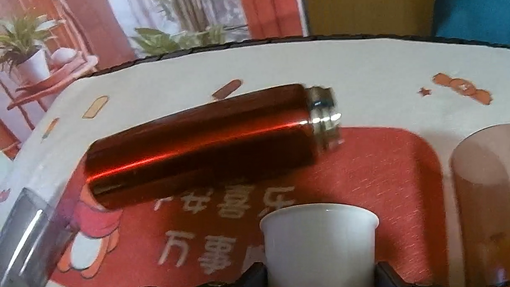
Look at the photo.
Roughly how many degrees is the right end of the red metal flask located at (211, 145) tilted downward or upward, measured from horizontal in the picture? 15 deg up
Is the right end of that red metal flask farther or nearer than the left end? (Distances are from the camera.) nearer
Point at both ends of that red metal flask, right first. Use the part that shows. (340, 116) and (87, 183)
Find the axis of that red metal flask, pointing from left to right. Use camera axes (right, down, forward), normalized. [0.95, -0.22, -0.21]
